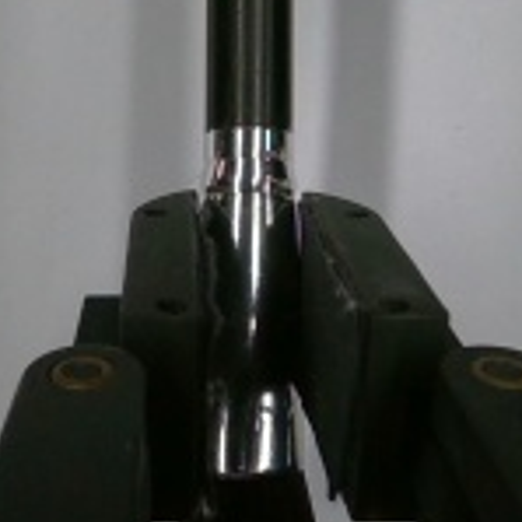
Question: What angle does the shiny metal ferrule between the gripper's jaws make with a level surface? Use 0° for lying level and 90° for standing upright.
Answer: 3 degrees

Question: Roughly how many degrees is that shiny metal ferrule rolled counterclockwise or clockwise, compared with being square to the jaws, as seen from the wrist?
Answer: counterclockwise by 1 degree

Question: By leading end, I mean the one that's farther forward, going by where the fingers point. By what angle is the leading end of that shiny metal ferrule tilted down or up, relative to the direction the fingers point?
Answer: up by 71 degrees

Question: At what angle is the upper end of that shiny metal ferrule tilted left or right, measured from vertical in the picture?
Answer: left by 1 degree

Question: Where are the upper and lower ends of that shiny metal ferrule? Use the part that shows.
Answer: x=246, y=127 and x=255, y=474

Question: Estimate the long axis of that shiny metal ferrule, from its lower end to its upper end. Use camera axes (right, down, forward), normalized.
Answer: [-0.02, -1.00, 0.02]

